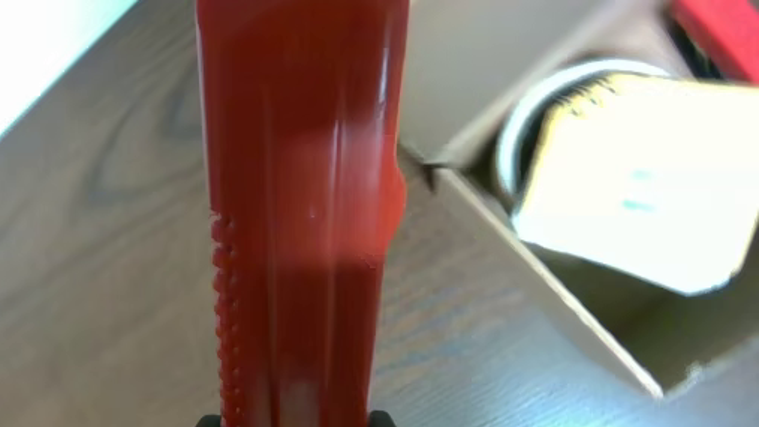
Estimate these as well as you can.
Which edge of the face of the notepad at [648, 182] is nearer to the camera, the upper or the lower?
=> The lower edge
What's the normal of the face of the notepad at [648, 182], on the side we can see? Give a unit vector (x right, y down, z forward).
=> (-0.06, -0.13, -0.99)
